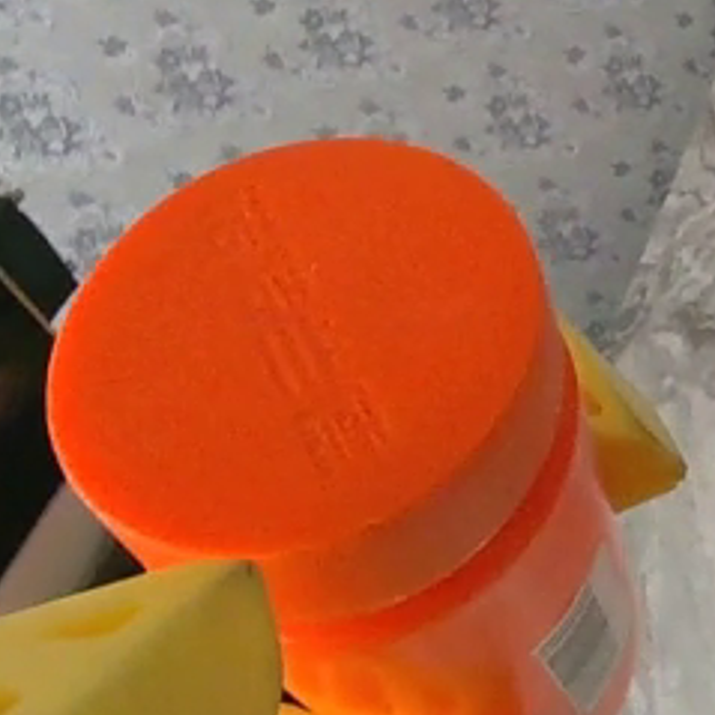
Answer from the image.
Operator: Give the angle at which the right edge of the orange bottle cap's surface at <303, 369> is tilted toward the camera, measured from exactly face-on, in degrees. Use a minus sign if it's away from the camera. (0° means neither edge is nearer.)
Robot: 22
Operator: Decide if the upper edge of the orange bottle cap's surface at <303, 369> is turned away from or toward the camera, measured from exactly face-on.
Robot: Away from the camera
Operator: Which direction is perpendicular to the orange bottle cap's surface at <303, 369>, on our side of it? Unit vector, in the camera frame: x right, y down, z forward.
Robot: (-0.32, -0.40, -0.86)
